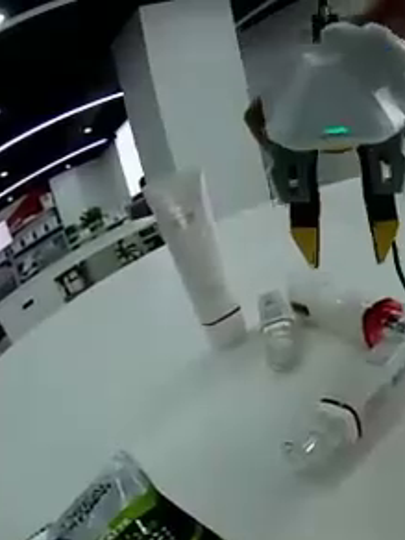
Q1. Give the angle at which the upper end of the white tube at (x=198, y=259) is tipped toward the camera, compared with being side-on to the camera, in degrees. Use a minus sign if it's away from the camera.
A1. 11

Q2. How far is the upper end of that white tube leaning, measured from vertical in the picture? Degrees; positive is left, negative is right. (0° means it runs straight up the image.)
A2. 19

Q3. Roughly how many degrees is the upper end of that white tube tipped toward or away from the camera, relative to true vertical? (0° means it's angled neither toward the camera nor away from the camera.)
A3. 2 degrees away.

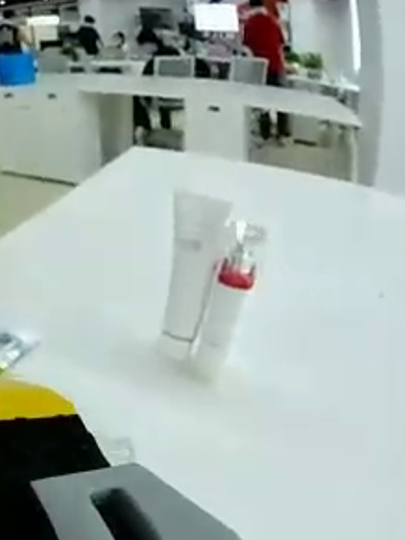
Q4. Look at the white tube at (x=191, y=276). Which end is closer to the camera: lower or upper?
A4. Upper.

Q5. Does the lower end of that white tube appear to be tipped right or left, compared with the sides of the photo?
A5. Left.

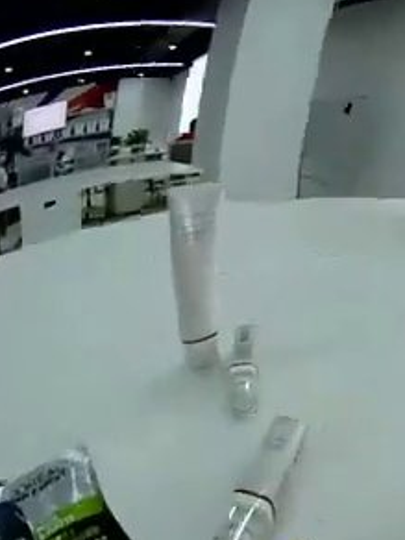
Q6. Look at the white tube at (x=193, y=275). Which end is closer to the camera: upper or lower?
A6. Upper.

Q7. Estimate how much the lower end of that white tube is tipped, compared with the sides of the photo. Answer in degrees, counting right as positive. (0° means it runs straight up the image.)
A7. 2

